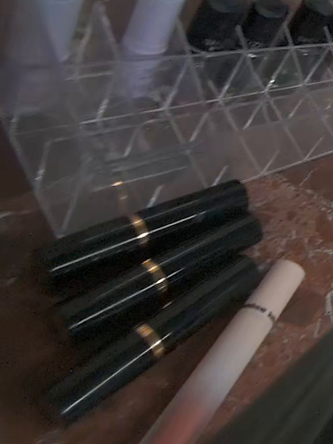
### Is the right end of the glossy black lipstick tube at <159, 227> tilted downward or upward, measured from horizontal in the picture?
up

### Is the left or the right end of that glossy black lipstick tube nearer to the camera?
left

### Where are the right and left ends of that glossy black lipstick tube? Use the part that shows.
<247, 195> and <44, 268>

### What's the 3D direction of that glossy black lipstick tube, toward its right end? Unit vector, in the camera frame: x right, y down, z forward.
(0.90, -0.30, 0.32)

